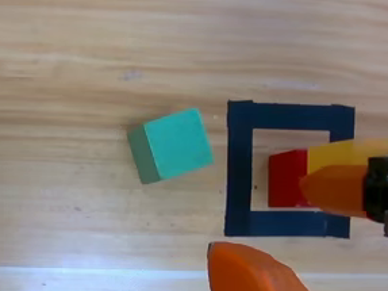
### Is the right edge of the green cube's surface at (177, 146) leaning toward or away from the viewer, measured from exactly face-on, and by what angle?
away by 20°

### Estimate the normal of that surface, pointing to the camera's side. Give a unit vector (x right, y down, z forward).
[0.37, -0.15, -0.92]

